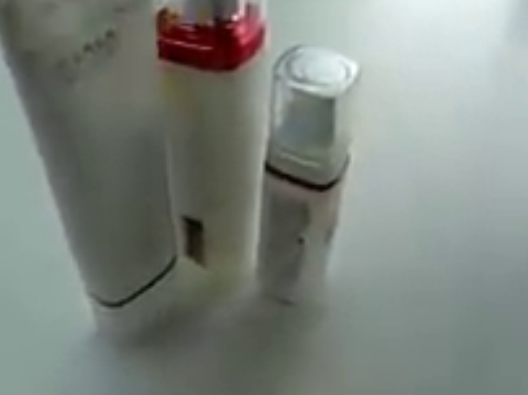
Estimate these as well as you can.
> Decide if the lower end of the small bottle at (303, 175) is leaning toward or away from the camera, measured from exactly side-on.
Away
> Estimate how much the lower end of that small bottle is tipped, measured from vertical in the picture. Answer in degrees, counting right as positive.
-6
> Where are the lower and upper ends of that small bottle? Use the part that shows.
(285, 302) and (313, 47)
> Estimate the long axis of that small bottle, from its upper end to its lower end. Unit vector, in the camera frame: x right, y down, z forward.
[-0.05, 0.74, 0.67]
